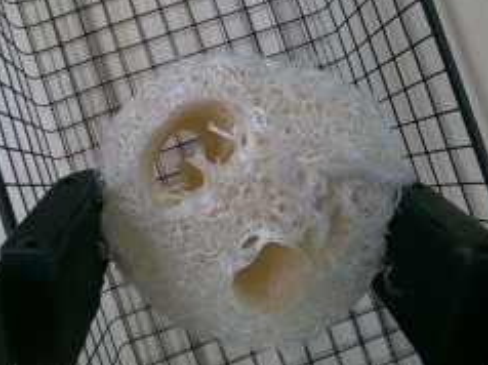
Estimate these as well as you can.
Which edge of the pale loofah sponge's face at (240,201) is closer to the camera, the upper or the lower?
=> Upper.
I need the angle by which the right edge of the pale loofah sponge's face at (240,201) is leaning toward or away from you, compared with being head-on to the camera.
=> Away by 1 degree.
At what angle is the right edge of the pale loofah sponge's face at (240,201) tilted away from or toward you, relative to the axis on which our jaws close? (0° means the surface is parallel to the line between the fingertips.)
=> Toward by 6 degrees.
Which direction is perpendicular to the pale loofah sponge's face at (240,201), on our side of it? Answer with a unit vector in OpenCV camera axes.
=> [0.02, 0.13, -0.99]
